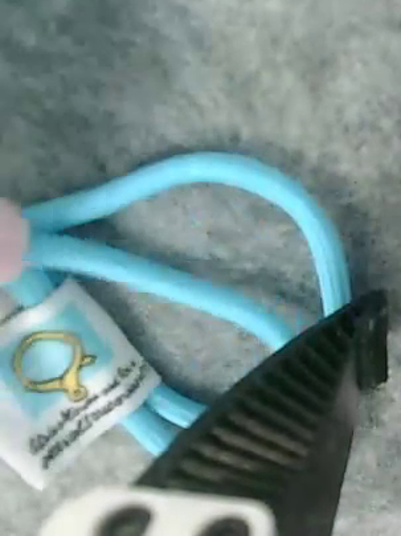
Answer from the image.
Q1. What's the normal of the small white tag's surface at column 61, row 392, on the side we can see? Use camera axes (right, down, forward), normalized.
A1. [0.25, 0.08, -0.96]

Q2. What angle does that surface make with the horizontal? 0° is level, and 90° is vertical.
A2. 40 degrees

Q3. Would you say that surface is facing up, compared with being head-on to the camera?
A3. no

